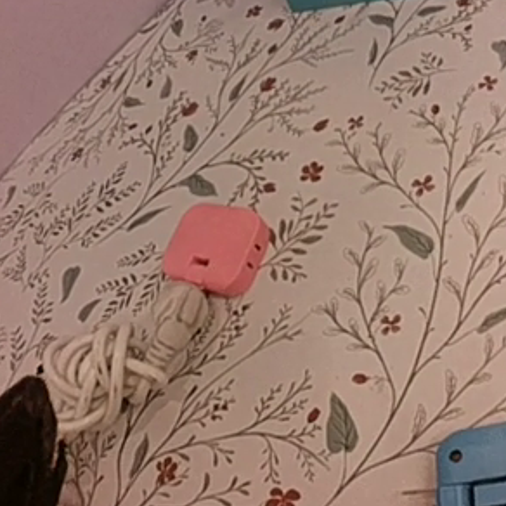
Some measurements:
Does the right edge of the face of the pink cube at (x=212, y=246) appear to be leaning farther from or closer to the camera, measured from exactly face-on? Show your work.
Normal (right, down, forward): x=-0.47, y=-0.44, z=-0.77
Result: Closer
